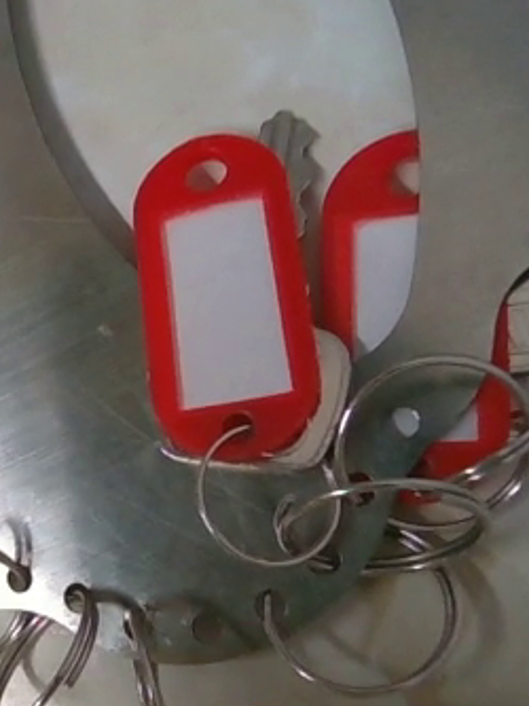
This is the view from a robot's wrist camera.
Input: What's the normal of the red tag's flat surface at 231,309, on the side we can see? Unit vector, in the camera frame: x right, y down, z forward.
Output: x=-0.16, y=-0.29, z=-0.94
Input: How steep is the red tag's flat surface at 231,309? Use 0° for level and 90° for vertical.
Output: 4°.
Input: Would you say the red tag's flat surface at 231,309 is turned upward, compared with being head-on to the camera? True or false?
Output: True.
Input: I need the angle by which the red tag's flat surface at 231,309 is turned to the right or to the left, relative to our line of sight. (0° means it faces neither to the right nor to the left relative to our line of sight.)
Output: 12° to the left.
